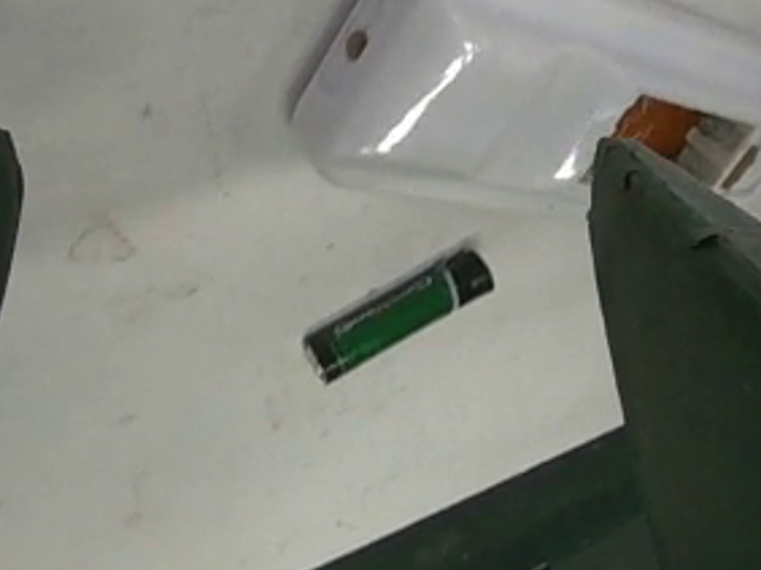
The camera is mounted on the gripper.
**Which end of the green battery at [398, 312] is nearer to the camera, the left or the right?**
Left

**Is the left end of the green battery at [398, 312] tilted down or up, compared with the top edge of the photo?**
Down

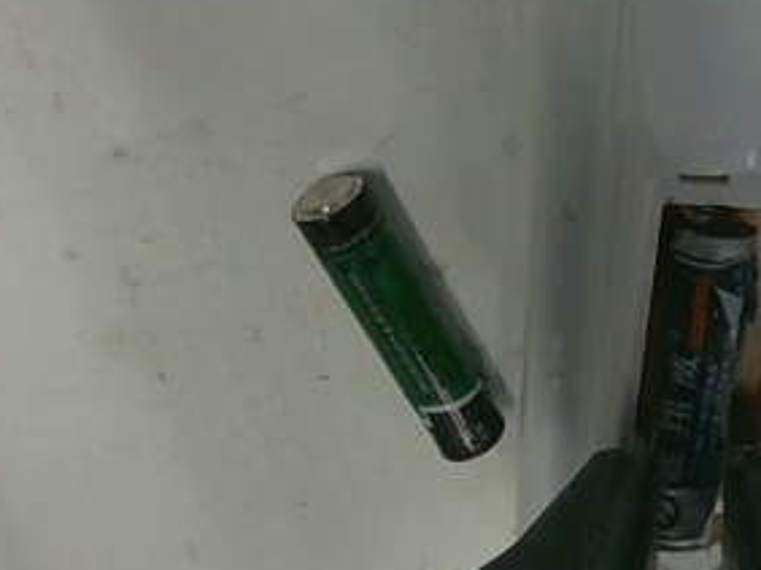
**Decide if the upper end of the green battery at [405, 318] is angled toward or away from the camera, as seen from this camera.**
Toward

